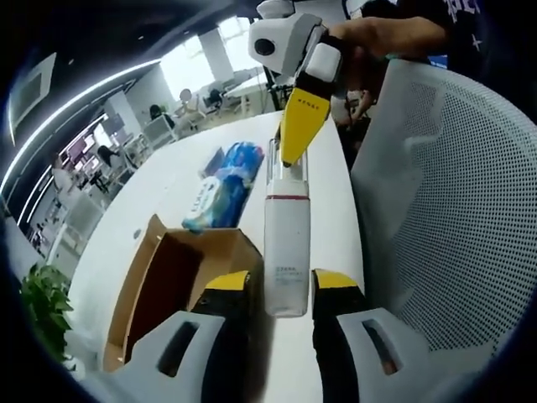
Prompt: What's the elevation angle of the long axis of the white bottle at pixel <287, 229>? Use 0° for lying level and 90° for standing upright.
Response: 34°

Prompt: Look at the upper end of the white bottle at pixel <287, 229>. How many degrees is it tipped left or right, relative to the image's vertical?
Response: 0°

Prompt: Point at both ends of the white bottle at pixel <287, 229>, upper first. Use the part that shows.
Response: <286, 140> and <286, 317>

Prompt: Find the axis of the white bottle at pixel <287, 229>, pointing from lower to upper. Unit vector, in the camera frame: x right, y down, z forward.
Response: x=0.01, y=-0.99, z=0.14

